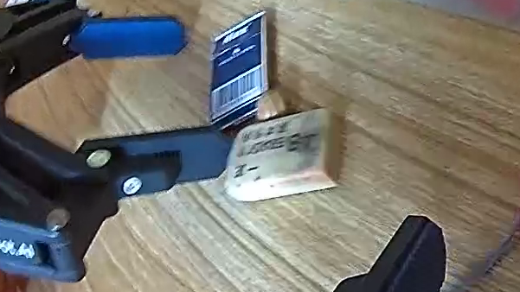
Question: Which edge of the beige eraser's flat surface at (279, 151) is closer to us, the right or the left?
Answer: right

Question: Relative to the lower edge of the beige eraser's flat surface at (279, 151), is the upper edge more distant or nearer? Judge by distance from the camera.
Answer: more distant

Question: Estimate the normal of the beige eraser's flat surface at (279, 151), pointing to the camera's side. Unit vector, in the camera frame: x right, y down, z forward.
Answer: (-0.57, -0.50, -0.65)

